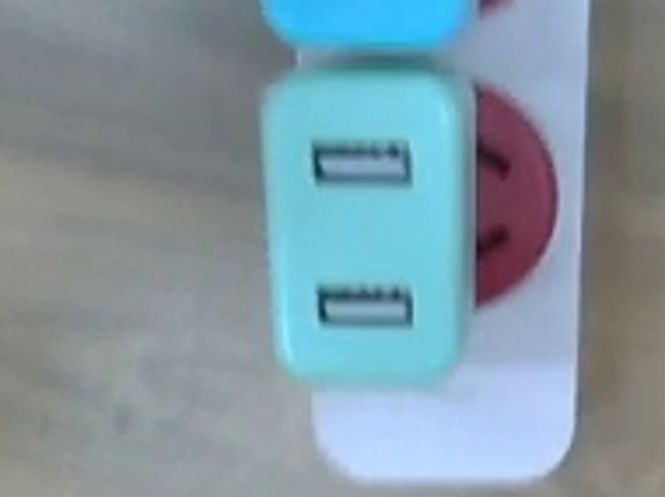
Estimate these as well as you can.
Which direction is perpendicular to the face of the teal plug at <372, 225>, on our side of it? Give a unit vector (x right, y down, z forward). [-0.11, 0.14, -0.98]
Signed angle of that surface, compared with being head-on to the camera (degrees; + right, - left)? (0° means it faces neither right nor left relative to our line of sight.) -5
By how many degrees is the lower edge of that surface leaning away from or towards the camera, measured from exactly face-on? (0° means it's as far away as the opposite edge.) 7° away
